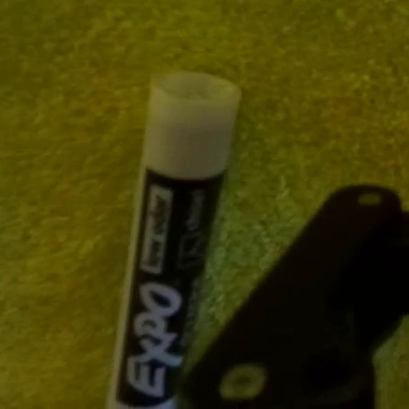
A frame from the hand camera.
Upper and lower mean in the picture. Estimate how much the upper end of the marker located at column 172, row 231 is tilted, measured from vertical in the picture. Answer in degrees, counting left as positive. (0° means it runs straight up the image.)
-10
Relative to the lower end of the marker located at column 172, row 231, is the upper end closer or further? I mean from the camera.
closer
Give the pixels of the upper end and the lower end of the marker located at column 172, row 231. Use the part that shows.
column 198, row 73 and column 142, row 408
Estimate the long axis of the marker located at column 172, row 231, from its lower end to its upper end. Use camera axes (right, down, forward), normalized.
[0.12, -0.85, -0.51]
